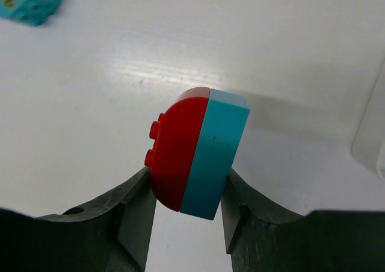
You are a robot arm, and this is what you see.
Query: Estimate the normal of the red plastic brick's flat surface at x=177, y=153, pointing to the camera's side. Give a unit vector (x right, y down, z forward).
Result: (-0.07, 0.28, -0.96)
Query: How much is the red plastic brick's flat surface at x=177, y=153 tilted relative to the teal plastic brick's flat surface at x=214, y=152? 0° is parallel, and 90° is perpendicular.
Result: 1 degree.
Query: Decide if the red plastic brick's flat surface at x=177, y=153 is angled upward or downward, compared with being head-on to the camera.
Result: Down.
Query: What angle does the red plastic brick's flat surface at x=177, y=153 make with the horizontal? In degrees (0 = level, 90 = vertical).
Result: 8 degrees.
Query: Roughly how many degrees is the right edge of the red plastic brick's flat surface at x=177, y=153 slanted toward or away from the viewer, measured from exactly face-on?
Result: Toward by 8 degrees.
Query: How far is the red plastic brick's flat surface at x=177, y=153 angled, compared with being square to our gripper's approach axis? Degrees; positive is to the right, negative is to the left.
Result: -3
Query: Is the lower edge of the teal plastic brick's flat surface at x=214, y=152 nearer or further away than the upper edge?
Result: Further away.
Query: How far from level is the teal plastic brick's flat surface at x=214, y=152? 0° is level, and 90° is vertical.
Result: 8 degrees.
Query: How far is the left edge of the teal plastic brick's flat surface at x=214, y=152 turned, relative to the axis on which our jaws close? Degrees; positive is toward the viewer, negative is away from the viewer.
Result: -4
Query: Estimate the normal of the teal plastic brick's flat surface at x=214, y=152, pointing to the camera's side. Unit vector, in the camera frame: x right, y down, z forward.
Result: (-0.09, 0.29, -0.95)
